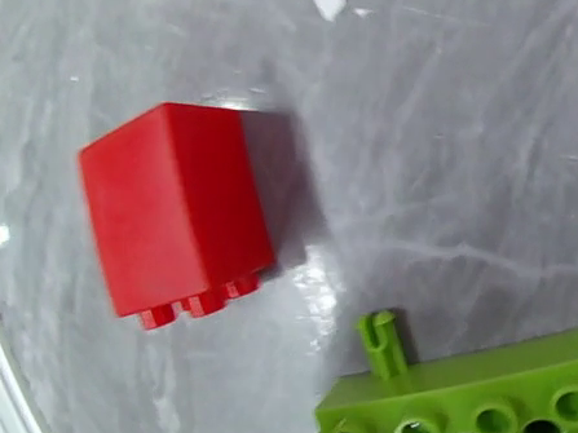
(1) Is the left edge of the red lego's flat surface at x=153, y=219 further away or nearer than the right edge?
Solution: further away
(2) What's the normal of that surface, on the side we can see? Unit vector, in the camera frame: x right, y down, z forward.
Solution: x=-0.38, y=0.11, z=-0.92
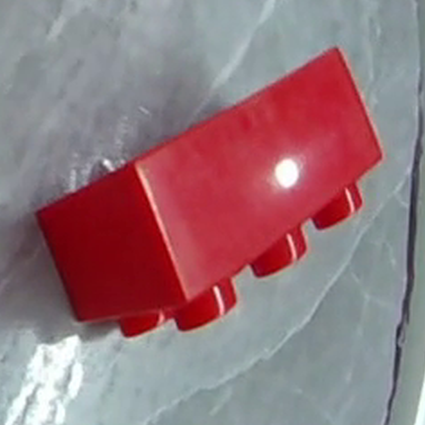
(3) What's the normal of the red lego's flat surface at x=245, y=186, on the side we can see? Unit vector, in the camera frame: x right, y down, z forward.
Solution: x=0.57, y=-0.18, z=-0.80
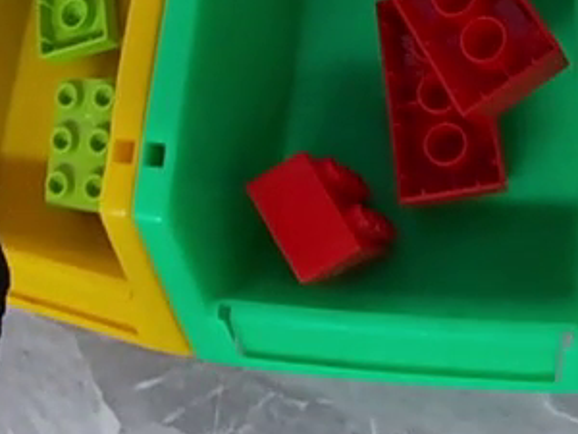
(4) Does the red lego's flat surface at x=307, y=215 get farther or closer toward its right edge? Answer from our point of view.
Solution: closer
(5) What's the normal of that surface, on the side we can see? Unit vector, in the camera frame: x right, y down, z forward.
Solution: x=-0.31, y=-0.11, z=-0.94
